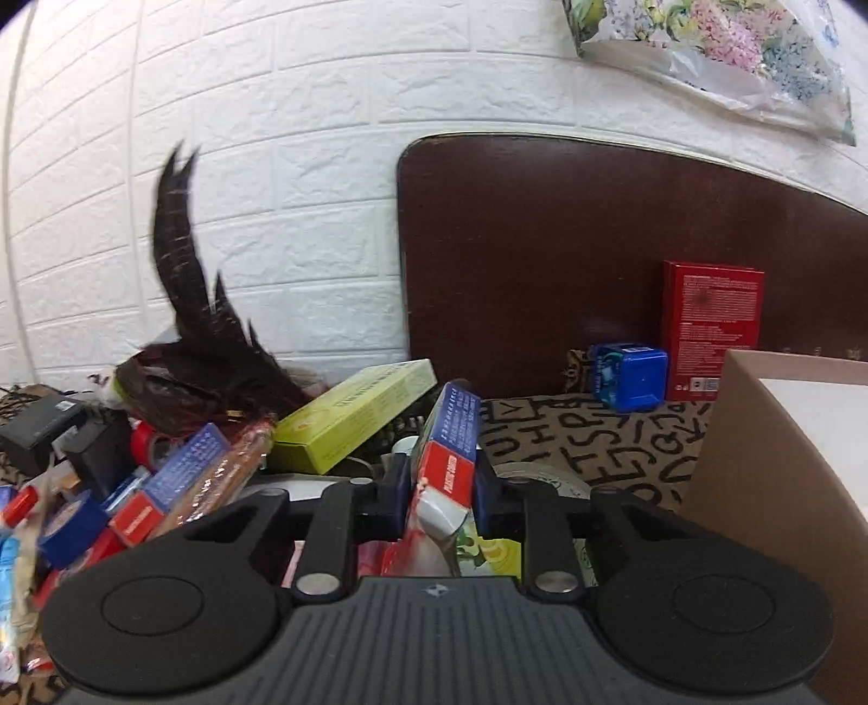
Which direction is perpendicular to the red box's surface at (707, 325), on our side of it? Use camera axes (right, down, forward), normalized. [-0.26, 0.27, -0.93]
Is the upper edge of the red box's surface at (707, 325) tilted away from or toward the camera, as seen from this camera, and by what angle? 13° toward the camera
